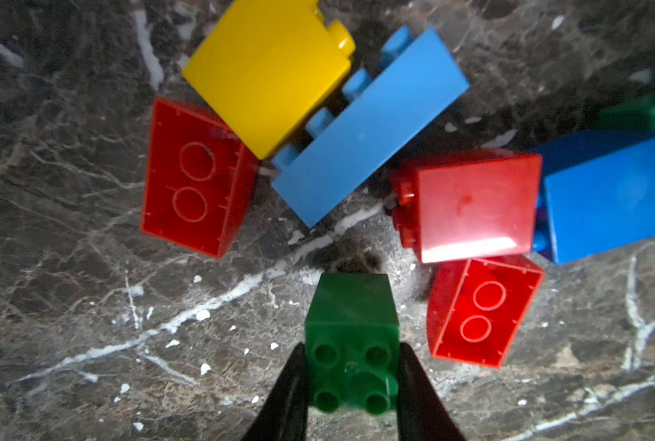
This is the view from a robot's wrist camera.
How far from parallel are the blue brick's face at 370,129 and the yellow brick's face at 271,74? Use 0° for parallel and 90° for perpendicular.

2°

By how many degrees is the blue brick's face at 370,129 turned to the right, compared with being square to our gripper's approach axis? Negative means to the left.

0

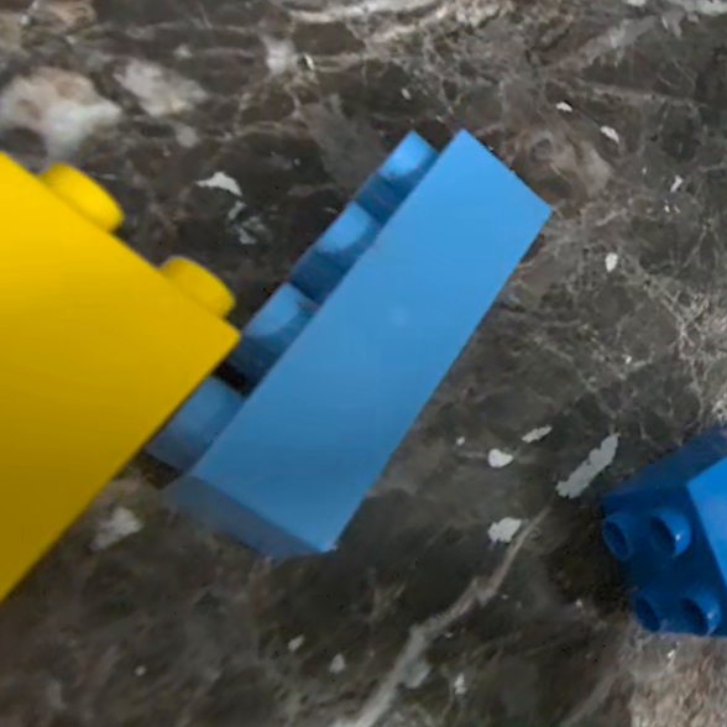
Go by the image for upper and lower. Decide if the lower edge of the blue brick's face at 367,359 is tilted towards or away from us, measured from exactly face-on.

towards

